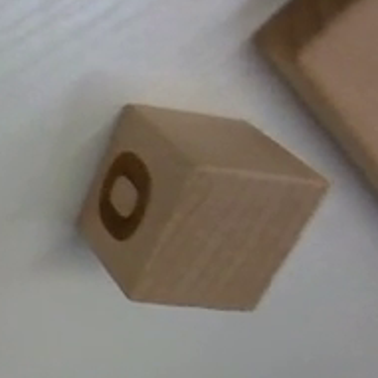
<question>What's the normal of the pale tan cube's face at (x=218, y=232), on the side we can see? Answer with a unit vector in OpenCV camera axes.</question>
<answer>[0.45, 0.45, -0.77]</answer>
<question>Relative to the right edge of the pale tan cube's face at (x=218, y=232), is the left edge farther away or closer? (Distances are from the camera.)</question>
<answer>Closer</answer>
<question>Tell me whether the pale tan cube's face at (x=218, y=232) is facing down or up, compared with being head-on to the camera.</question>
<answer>Down</answer>
